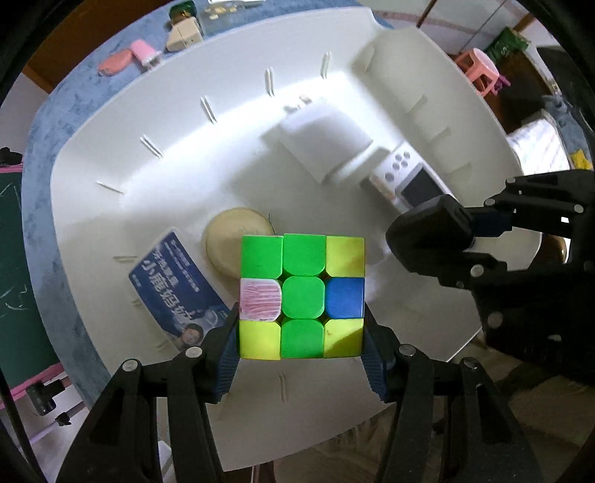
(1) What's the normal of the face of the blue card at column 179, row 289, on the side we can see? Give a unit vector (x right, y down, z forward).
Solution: [0.08, -0.08, -0.99]
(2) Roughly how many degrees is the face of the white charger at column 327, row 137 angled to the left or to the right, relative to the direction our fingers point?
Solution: 4 deg right
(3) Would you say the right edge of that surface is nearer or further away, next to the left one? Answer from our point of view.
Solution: further away
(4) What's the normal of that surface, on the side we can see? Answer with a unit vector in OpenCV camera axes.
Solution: [0.07, -0.05, -1.00]
